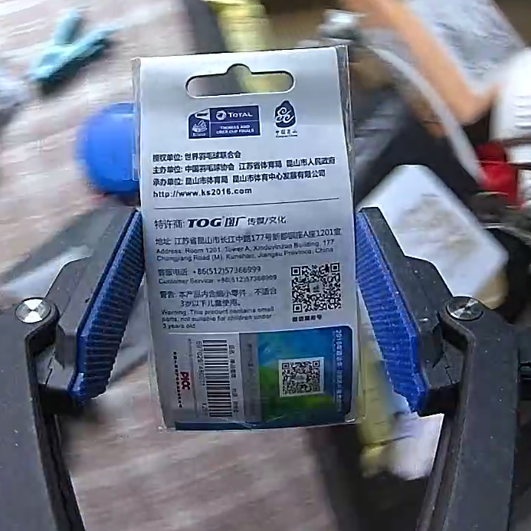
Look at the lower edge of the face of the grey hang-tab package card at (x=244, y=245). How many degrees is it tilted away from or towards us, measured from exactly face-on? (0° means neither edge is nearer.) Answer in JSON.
{"direction": "away", "degrees": 5}
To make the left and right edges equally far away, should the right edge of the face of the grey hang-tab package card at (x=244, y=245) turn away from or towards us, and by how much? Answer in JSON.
{"turn": "towards", "degrees": 1}
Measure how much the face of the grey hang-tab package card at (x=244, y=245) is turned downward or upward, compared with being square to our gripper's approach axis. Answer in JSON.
{"direction": "up", "degrees": 29}
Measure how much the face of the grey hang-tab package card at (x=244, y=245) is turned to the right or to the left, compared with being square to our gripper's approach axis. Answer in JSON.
{"direction": "right", "degrees": 2}
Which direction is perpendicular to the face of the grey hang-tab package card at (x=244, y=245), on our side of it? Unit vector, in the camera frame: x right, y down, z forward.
[0.07, 0.13, -0.99]
